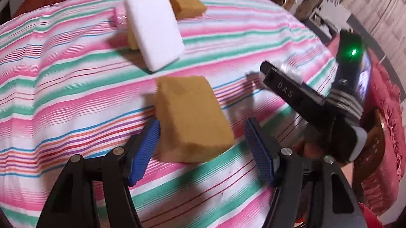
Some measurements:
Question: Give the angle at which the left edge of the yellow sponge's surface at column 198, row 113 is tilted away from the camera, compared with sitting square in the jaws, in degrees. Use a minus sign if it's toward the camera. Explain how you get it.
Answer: Normal (right, down, forward): x=0.23, y=-0.56, z=-0.80
Line between the fingertips: x=1.00, y=0.00, z=0.02
Result: -12

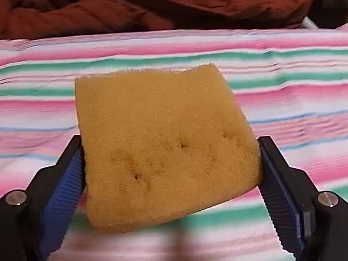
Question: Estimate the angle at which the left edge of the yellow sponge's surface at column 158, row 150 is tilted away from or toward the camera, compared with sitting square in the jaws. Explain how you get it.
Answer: Normal (right, down, forward): x=0.06, y=-0.41, z=-0.91
Line between the fingertips: x=1.00, y=0.00, z=0.02
Result: toward by 2°

